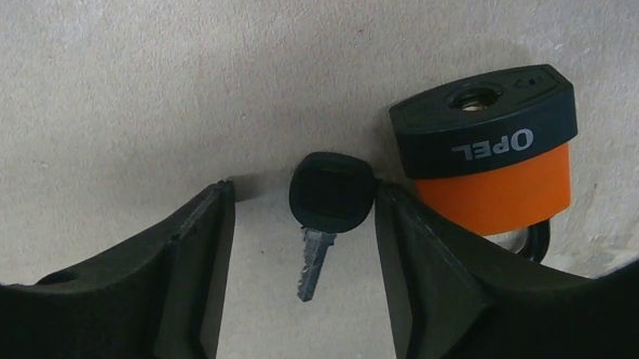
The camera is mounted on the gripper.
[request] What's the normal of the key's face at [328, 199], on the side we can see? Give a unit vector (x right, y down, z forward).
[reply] [-0.04, 0.42, -0.91]
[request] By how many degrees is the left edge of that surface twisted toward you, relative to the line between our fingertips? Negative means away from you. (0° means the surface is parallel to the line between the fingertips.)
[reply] -3
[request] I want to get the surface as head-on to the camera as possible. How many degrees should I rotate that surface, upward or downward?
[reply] Turn it 27° up.
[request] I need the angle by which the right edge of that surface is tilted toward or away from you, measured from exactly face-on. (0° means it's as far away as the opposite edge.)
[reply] 1° toward.
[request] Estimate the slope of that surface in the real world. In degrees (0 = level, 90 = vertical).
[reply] 7°.
